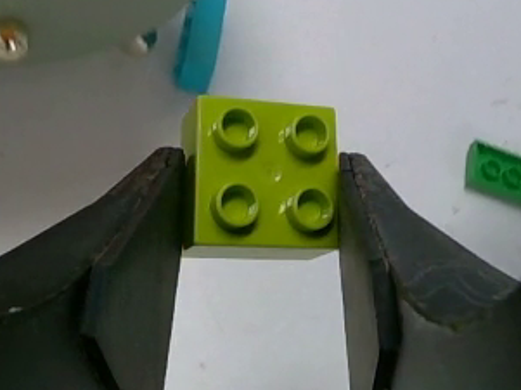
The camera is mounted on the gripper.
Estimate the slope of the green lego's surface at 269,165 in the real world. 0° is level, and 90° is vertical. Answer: 12 deg.
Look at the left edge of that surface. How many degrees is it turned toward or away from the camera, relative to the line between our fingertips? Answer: 14 deg toward.
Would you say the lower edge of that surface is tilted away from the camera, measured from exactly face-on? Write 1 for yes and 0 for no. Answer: 0
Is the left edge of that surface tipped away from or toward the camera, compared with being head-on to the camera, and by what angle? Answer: 12 deg toward.
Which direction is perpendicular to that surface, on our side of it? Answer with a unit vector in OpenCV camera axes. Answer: x=0.19, y=-0.21, z=-0.96
